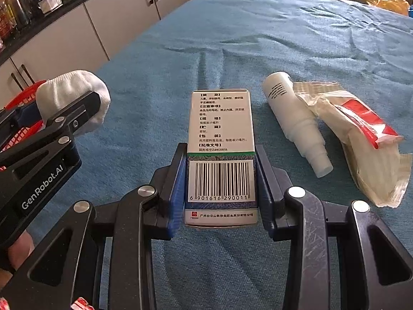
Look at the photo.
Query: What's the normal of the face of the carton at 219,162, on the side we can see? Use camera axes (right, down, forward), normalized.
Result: (-0.12, -0.33, -0.94)
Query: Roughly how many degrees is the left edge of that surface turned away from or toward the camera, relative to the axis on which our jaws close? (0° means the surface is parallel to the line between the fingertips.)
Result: Away by 4°.
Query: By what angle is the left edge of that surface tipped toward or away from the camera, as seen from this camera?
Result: Away by 4°.
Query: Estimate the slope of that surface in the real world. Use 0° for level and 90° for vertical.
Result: 12°.
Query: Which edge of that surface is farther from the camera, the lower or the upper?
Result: Upper.
